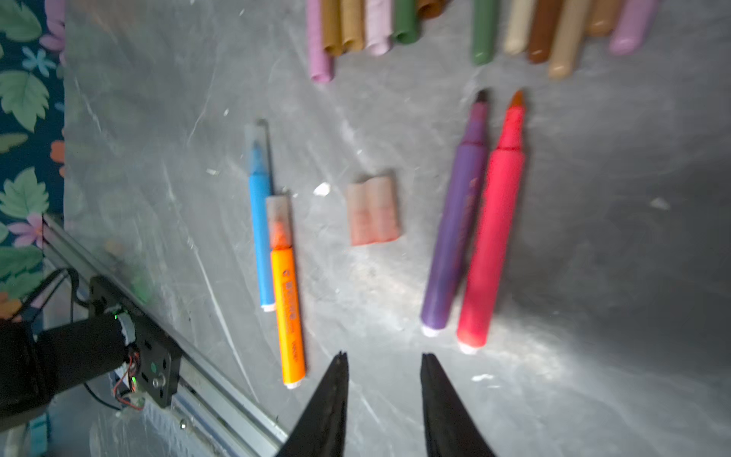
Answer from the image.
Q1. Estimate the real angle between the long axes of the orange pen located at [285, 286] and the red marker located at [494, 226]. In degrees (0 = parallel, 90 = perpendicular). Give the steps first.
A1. Ends: upper [276, 195]; lower [295, 387]
Axis, lower to upper (right, down, forward): (-0.10, -0.99, -0.04)
Other ends: upper [520, 91]; lower [468, 354]
Other axis, lower to upper: (0.14, -0.98, -0.17)
Result: 15 degrees.

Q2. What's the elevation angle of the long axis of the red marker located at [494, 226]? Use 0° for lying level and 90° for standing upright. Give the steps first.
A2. Ends: upper [520, 91]; lower [468, 354]
Axis, lower to upper (right, down, forward): (0.14, -0.98, -0.17)
Up: (-0.48, 0.10, -0.87)
Result: 1 degree.

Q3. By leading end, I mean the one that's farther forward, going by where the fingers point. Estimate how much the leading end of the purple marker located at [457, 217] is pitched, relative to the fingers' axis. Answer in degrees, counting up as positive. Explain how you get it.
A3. Ends: upper [486, 90]; lower [430, 337]
Axis, lower to upper (right, down, forward): (0.18, -0.97, -0.19)
Fingers: (0.04, -0.48, 0.88)
Result: 72

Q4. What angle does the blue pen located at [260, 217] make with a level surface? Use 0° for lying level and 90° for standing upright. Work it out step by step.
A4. Ends: upper [255, 120]; lower [266, 312]
Axis, lower to upper (right, down, forward): (-0.06, -1.00, -0.01)
Up: (-0.48, 0.10, -0.87)
Result: 3 degrees.

